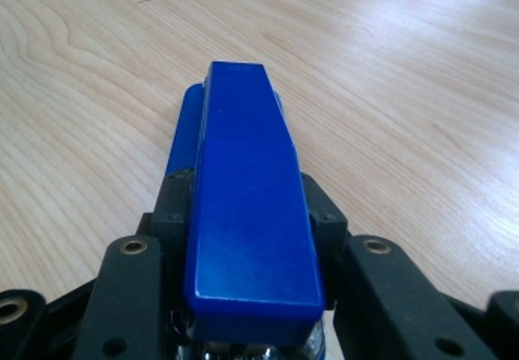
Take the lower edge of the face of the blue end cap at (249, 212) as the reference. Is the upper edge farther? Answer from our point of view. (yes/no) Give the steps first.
Normal (right, down, forward): [0.13, -0.70, -0.70]
Result: Yes
